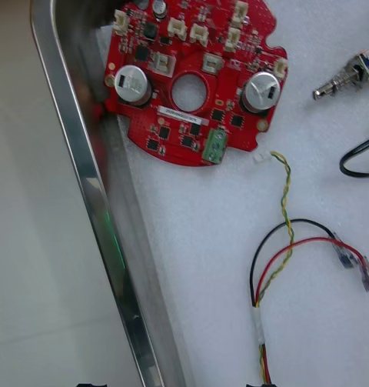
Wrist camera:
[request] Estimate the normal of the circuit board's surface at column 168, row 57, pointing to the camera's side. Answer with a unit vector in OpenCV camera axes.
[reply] x=-0.05, y=0.17, z=-0.98
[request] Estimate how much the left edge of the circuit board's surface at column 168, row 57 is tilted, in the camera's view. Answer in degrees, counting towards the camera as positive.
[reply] -6
